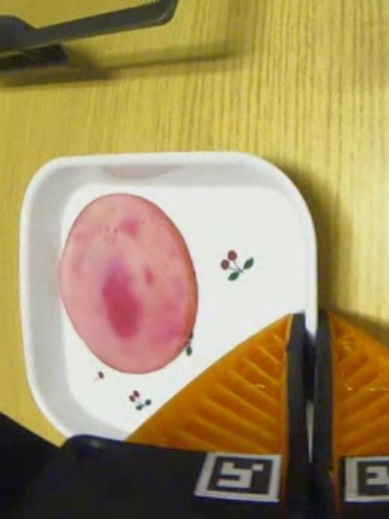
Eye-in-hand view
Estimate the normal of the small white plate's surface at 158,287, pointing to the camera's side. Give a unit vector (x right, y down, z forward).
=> x=-0.53, y=0.10, z=-0.84
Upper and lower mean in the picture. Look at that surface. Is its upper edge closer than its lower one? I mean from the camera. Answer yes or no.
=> yes
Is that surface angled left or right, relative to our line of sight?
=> left
